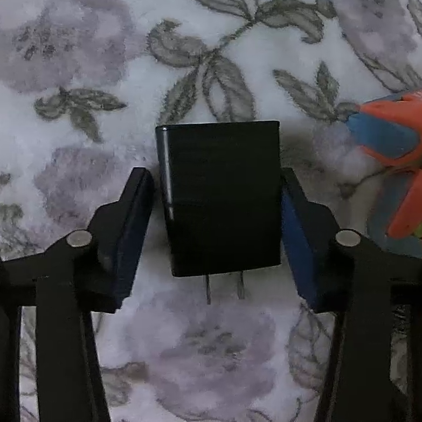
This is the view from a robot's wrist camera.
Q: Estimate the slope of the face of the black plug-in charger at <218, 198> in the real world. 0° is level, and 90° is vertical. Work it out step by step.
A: Normal (right, down, forward): (0.11, 0.26, -0.96)
Up: (0.17, 0.07, -0.98)
Result: 11 degrees
